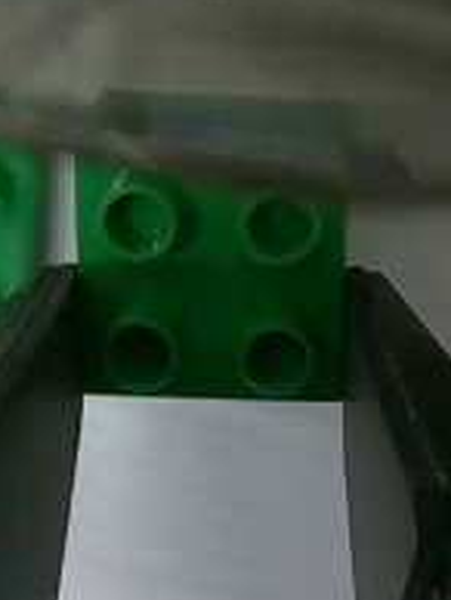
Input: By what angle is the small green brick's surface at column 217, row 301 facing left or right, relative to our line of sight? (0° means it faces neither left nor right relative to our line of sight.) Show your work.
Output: Normal (right, down, forward): [-0.01, 0.30, -0.95]
Result: 1° left.
